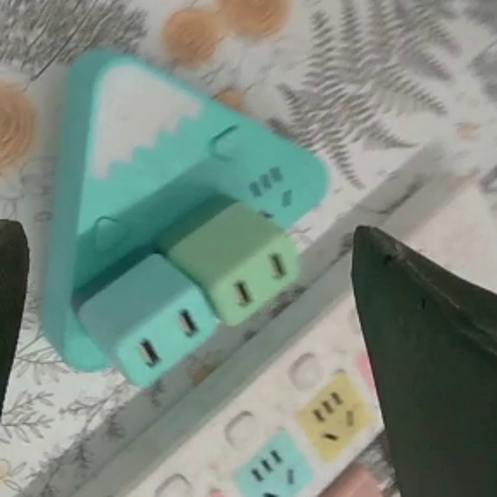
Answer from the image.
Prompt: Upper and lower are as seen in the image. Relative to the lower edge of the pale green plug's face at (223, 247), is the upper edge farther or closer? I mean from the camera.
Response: farther

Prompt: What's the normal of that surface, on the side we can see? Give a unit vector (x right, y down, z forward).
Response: x=-0.23, y=-0.71, z=-0.66

